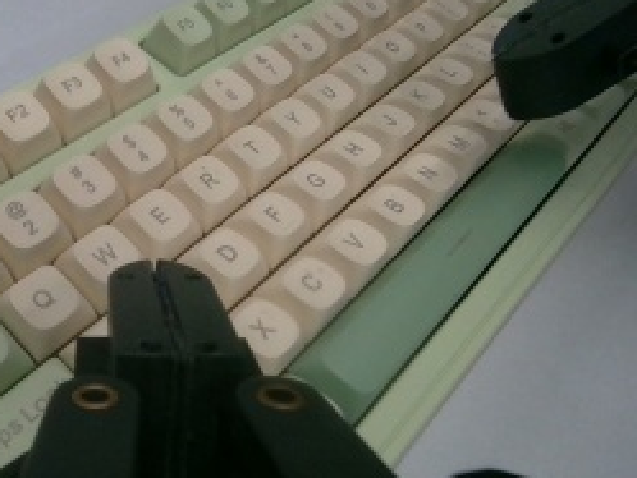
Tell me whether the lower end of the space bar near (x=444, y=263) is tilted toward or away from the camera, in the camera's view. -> Toward
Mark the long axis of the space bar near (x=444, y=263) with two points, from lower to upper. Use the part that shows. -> (x=320, y=403) and (x=602, y=86)
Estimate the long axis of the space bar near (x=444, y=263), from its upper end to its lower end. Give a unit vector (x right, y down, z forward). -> x=-0.53, y=0.52, z=-0.67
